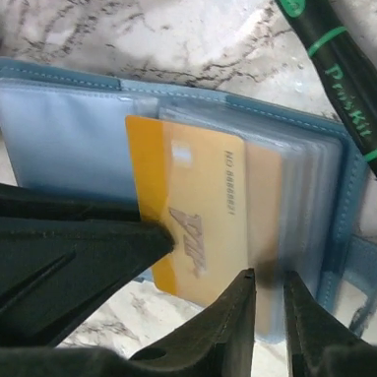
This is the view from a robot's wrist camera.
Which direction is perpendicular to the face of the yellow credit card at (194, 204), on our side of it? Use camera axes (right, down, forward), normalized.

[-0.60, 0.39, -0.70]

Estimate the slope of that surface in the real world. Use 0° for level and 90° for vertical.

3°

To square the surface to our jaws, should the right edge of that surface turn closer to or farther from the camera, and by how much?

turn it farther from the camera by 25°

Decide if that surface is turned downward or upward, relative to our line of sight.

down

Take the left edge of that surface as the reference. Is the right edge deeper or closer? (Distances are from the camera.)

closer

